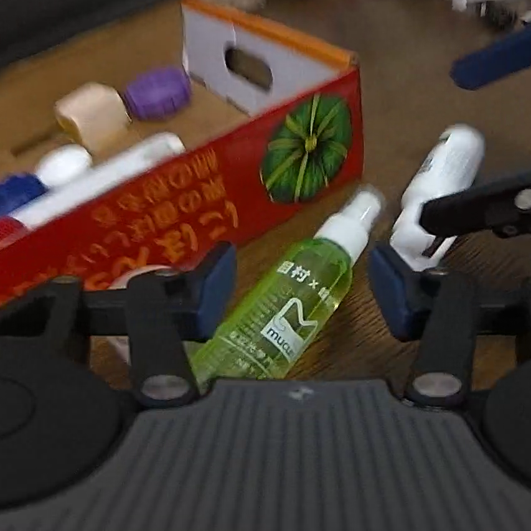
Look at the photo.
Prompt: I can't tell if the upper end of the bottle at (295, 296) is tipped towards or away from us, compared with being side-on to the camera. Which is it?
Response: Away

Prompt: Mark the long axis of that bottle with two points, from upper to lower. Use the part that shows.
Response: (379, 193) and (208, 394)

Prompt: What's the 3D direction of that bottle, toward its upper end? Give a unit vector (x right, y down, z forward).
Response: (0.61, -0.65, 0.45)

